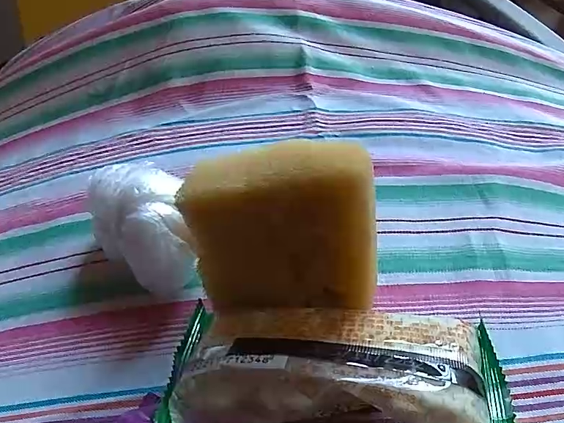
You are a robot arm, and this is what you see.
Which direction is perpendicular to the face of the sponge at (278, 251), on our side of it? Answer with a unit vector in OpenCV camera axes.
[-0.14, 0.58, -0.81]

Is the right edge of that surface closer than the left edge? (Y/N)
Y

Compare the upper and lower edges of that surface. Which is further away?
Lower

